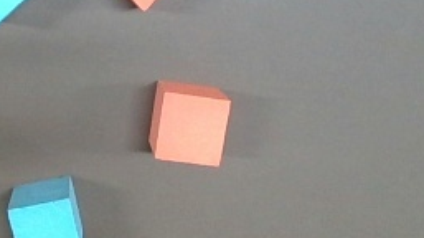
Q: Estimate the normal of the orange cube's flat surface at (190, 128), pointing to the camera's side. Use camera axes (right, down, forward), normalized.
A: (0.16, 0.24, -0.96)
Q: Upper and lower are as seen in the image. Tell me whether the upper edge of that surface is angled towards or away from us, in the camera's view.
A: towards
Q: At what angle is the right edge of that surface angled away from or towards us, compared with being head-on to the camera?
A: 7 degrees away
